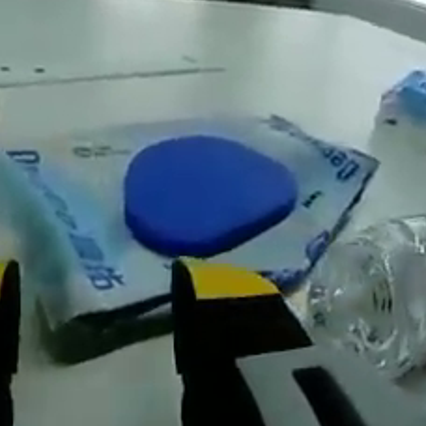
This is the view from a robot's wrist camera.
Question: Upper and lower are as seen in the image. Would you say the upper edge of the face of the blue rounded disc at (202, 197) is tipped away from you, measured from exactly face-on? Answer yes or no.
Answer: yes

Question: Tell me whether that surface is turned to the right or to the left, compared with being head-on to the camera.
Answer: right

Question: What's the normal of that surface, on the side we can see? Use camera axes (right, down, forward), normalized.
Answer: x=0.25, y=-0.75, z=-0.62

